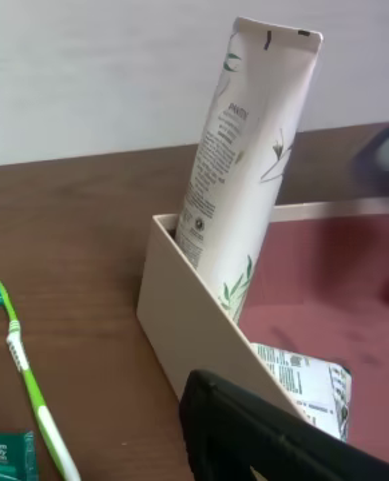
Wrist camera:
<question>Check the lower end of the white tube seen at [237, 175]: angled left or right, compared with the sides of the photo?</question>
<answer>left</answer>
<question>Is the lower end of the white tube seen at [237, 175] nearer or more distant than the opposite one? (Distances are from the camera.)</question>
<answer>more distant</answer>
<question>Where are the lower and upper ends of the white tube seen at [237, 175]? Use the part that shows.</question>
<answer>[203, 312] and [277, 16]</answer>
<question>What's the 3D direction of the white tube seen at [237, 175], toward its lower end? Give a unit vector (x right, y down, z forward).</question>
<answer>[-0.19, 0.93, 0.32]</answer>
